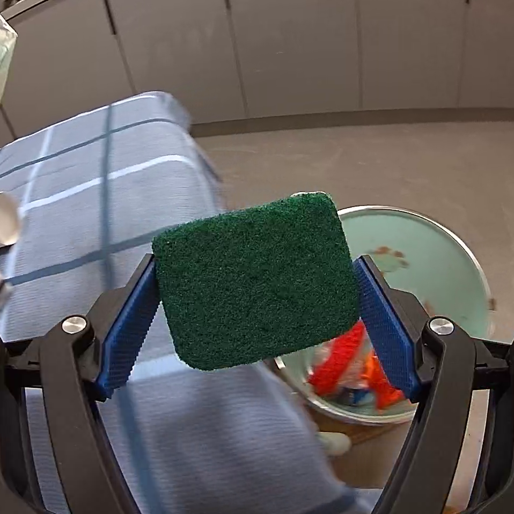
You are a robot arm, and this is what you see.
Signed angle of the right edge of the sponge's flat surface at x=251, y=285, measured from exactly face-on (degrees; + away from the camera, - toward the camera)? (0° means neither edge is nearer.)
2
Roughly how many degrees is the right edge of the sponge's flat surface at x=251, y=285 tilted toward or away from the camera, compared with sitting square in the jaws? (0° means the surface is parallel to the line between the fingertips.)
3° away from the camera
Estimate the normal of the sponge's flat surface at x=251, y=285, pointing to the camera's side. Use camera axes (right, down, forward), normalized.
(0.06, -0.06, -1.00)
